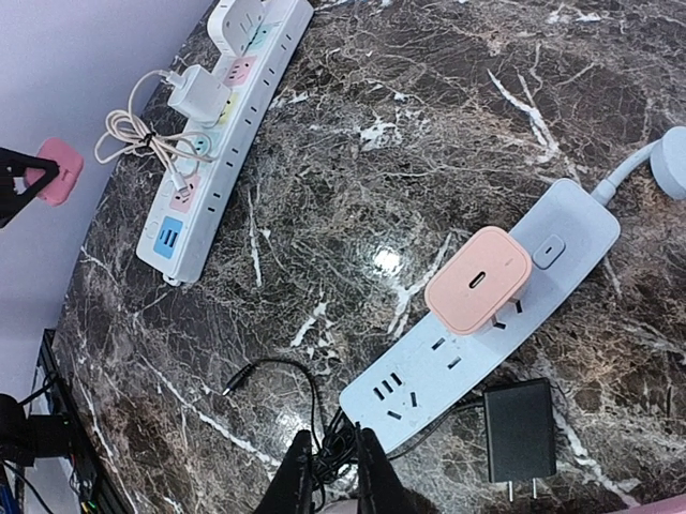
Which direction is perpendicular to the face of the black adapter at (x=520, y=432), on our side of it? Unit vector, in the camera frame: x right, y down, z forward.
[-0.44, -0.18, -0.88]

